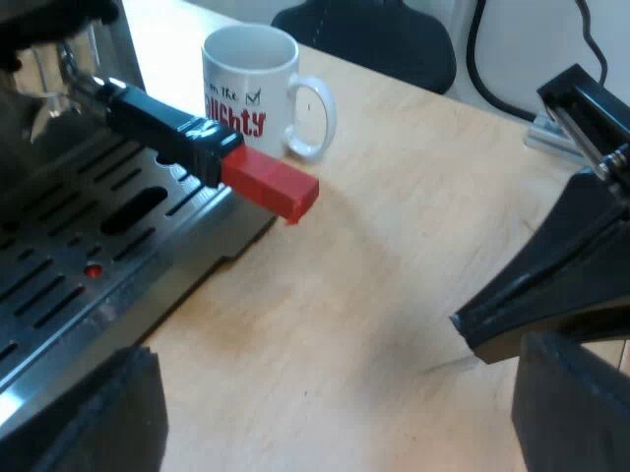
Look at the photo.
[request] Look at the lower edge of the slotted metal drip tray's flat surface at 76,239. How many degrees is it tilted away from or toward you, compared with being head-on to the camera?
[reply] 46° toward.
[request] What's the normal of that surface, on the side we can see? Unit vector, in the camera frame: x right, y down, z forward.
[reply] [0.08, -0.71, -0.70]
